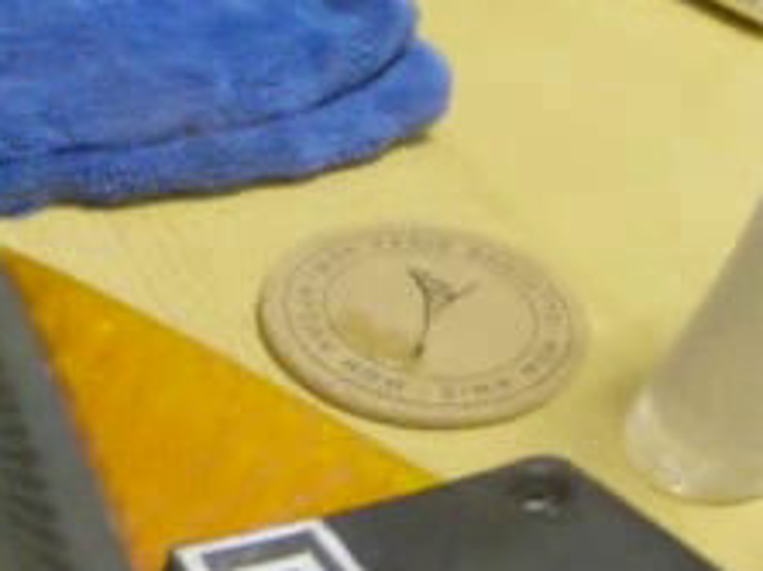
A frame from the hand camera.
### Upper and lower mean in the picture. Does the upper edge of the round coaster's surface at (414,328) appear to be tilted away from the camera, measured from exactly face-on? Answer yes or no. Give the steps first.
Normal (right, down, forward): (0.26, -0.76, -0.59)
Result: yes

